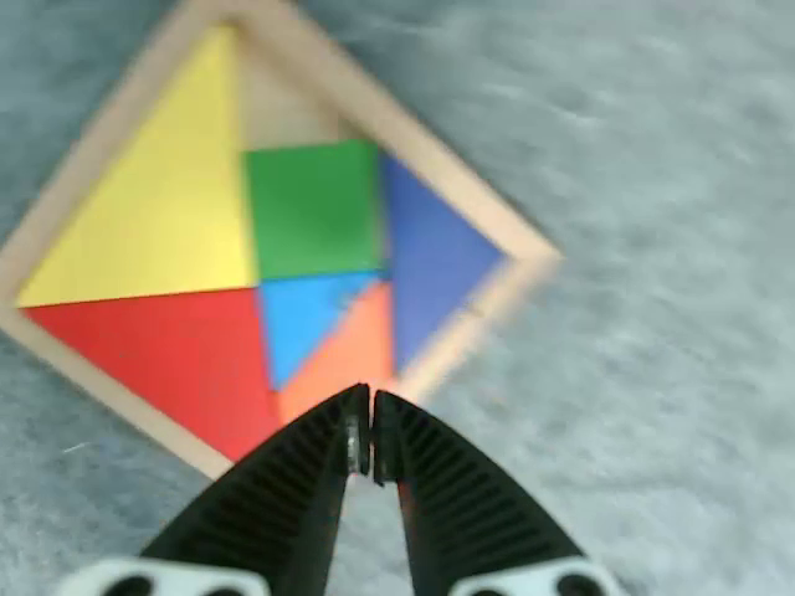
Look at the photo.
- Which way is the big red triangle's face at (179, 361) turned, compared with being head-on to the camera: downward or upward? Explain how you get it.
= Normal (right, down, forward): x=0.01, y=0.24, z=-0.97
Result: Down
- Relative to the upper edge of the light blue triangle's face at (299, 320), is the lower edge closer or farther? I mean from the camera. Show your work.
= Normal (right, down, forward): x=0.05, y=0.18, z=-0.98
Result: Farther
